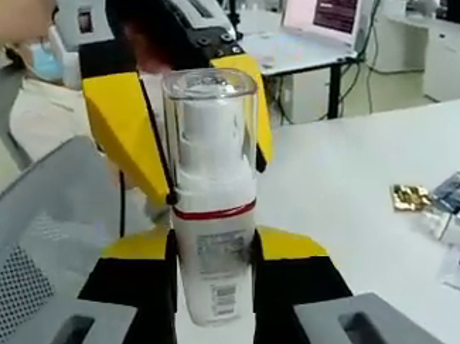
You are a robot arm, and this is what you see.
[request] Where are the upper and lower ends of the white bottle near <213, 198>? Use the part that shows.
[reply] <209, 69> and <218, 324>
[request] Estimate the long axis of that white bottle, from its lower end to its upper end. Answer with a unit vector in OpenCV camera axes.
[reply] [-0.02, -0.92, -0.38]
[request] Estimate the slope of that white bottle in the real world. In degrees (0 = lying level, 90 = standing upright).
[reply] 78 deg.
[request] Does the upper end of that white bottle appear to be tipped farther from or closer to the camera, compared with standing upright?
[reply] Farther.
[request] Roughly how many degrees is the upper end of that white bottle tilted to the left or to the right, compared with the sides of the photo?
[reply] 2 deg left.
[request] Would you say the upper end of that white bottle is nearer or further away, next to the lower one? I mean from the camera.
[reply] Nearer.
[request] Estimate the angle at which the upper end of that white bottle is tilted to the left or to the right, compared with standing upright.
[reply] 3 deg right.
